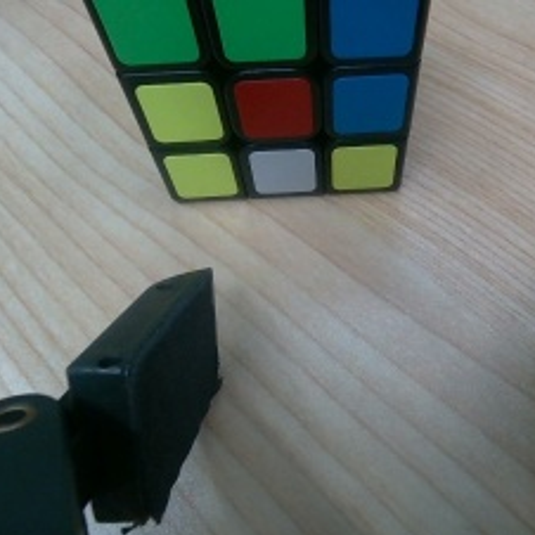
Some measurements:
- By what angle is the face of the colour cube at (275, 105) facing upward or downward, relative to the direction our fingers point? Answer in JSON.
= {"direction": "down", "degrees": 40}
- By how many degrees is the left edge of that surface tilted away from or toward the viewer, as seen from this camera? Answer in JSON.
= {"direction": "away", "degrees": 1}
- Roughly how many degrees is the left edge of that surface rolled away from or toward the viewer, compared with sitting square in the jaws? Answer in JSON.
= {"direction": "toward", "degrees": 4}
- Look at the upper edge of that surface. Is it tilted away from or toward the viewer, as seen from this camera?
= Toward
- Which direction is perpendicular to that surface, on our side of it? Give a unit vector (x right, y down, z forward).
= (-0.01, 0.83, -0.56)
